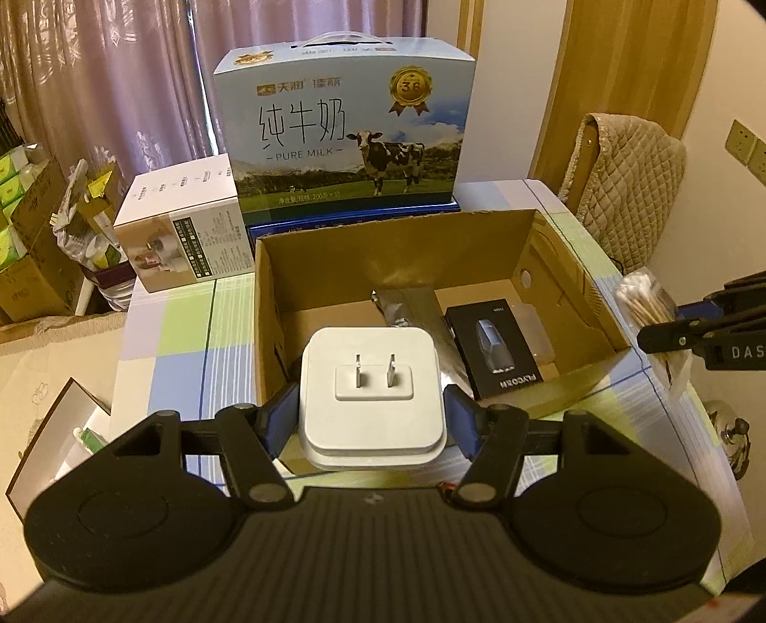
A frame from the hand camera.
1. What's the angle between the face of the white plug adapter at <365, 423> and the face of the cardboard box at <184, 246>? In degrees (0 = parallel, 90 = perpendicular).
90 deg.
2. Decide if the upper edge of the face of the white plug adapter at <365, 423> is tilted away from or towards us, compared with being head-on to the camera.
Away from us.
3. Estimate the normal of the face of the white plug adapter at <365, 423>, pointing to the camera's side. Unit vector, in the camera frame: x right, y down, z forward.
(0.02, -0.61, -0.79)
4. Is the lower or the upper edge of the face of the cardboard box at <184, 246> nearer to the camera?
The upper edge.
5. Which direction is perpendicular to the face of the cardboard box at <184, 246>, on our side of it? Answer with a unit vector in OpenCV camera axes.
(0.26, 0.77, -0.58)
